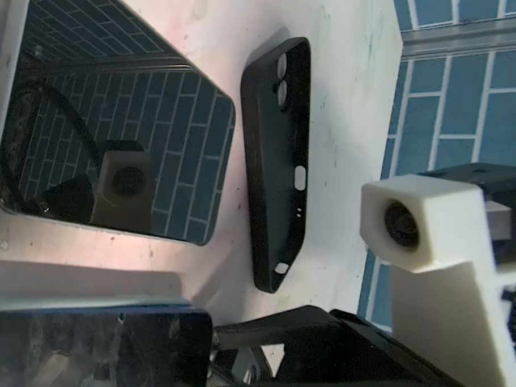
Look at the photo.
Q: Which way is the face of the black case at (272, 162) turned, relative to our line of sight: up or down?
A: down
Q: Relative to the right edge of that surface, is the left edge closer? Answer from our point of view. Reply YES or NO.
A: YES
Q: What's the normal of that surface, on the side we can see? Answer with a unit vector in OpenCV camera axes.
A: (0.95, 0.11, -0.30)
